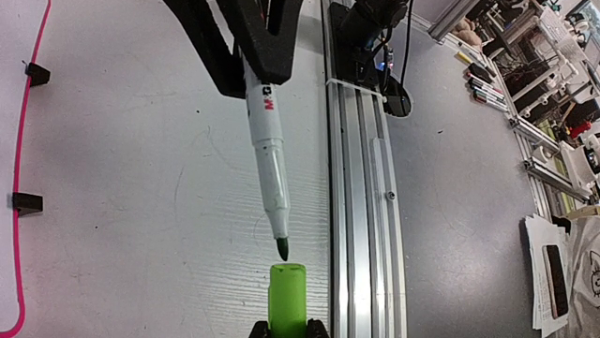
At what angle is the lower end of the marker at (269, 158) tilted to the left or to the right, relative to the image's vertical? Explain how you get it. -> Ends: lower (285, 260); upper (255, 56)
Result: right by 8 deg
